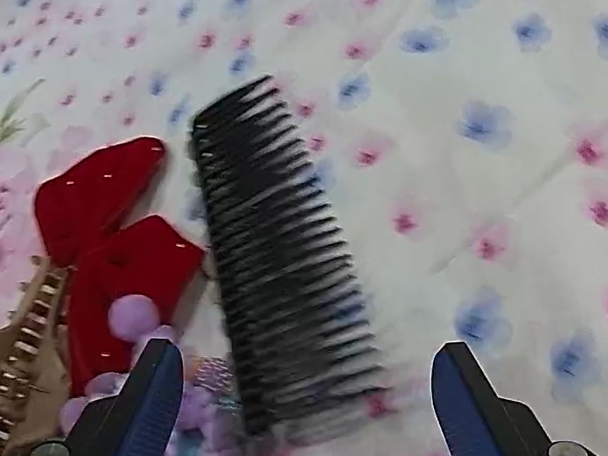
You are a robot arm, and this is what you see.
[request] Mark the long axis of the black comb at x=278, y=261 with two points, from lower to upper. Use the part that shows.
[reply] x=320, y=438 and x=238, y=82
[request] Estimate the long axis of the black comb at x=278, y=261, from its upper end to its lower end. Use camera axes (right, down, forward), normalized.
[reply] x=0.22, y=0.79, z=-0.57
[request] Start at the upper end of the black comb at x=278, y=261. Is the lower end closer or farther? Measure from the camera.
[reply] closer
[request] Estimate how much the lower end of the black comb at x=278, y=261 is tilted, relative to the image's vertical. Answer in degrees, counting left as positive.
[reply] -13
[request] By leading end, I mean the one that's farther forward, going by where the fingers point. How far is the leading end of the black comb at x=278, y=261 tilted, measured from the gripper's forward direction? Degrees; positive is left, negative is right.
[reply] 16
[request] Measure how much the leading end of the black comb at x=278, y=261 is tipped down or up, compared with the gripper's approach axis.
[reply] up by 38°
